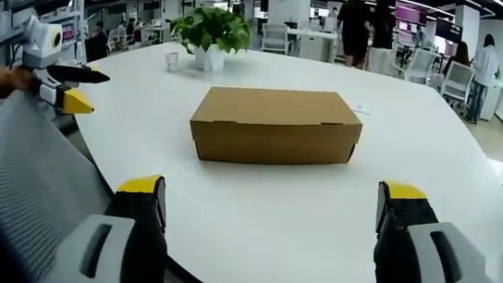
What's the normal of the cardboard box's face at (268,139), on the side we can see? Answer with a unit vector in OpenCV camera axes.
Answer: [-0.06, 0.62, -0.78]
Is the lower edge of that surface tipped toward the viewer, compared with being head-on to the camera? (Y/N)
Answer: N
